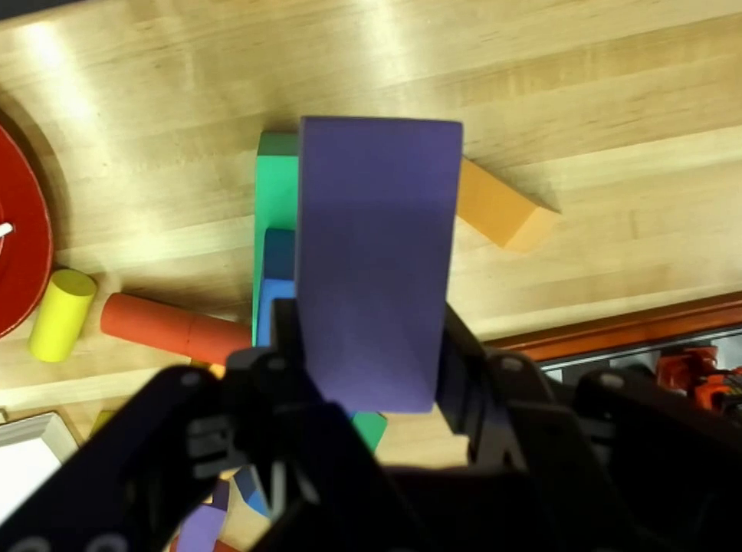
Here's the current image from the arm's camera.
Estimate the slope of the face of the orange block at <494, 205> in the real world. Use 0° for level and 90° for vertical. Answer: 45 degrees
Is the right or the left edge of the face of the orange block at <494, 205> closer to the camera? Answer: The right edge
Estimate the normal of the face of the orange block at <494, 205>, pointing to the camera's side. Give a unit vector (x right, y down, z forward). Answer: [-0.51, 0.02, -0.86]
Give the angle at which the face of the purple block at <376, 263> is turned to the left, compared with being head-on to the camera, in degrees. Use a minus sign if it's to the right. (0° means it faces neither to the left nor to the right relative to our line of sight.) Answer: -7
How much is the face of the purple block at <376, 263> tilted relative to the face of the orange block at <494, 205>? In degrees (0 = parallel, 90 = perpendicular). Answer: 39 degrees
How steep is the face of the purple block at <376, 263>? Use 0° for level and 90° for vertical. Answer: 11 degrees
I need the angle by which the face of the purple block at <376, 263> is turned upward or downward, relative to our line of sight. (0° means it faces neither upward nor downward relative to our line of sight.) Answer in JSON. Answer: {"direction": "down", "degrees": 14}
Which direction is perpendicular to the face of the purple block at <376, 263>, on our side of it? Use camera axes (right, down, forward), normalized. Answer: [0.11, 0.26, -0.96]
